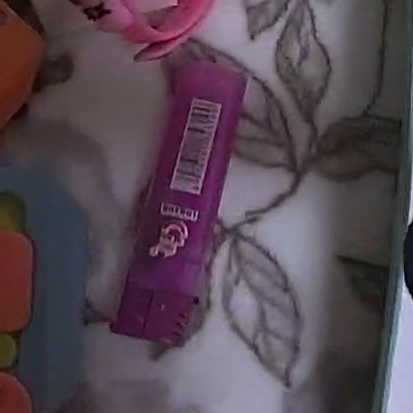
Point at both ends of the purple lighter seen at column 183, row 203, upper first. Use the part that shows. column 214, row 63 and column 149, row 340
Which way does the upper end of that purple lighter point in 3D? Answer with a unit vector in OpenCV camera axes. x=0.21, y=-0.96, z=0.16
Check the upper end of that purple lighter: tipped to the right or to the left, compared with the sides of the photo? right
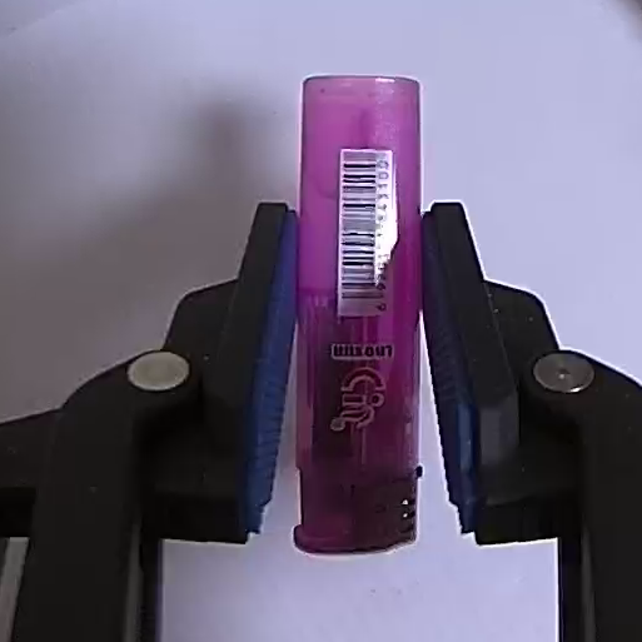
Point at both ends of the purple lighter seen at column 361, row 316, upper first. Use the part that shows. column 362, row 76 and column 359, row 553
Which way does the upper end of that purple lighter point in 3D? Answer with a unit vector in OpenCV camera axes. x=0.01, y=-1.00, z=0.00
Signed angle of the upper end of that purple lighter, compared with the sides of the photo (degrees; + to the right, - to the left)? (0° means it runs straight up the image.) 0
